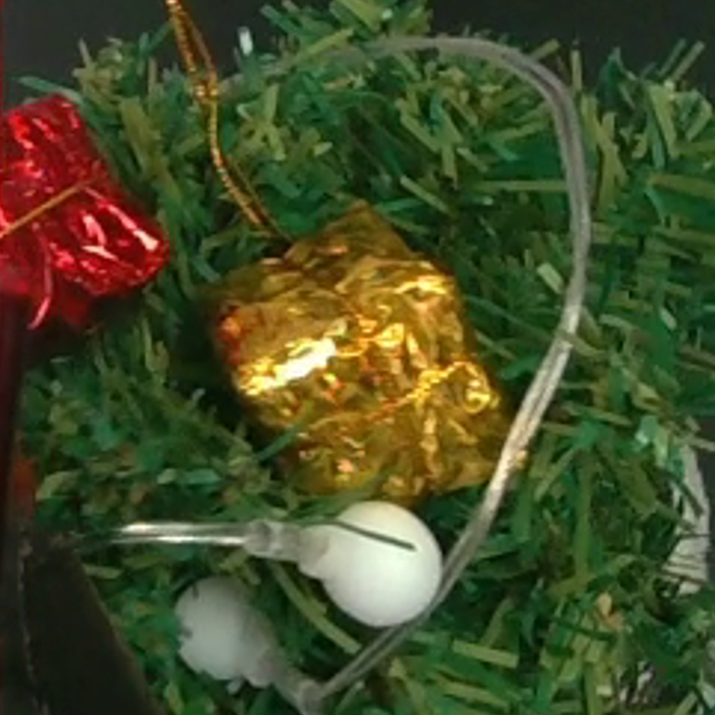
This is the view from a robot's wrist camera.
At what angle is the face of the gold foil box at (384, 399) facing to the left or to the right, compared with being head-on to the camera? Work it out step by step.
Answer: Normal (right, down, forward): (0.29, 0.13, -0.95)
Result: To the right by 18 deg.
